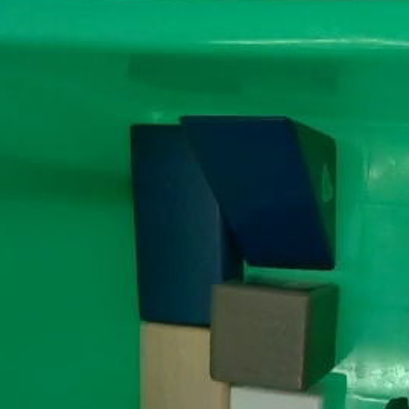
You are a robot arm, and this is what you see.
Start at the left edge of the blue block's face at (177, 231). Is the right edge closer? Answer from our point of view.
Yes.
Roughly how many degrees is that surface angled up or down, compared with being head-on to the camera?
7° down.
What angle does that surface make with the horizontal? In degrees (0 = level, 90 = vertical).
16°.
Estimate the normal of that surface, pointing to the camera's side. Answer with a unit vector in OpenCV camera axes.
x=-0.33, y=0.07, z=-0.94
